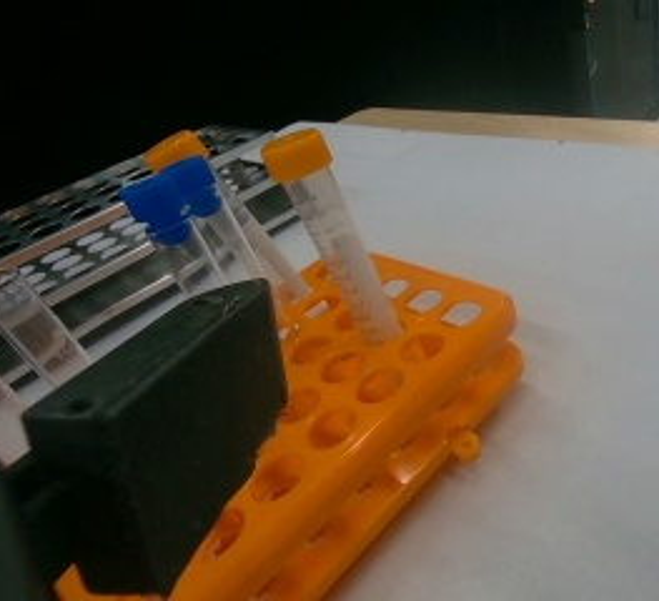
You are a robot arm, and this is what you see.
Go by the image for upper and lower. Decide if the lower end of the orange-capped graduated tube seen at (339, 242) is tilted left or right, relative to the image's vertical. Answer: Right.
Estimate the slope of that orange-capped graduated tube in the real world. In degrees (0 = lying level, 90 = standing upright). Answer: 86 degrees.
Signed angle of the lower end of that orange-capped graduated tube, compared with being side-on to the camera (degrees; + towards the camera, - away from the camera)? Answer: -23
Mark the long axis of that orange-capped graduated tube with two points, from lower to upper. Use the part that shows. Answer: (388, 341) and (286, 134)
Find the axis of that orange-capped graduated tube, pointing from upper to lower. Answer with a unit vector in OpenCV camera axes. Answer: x=0.41, y=0.79, z=0.45
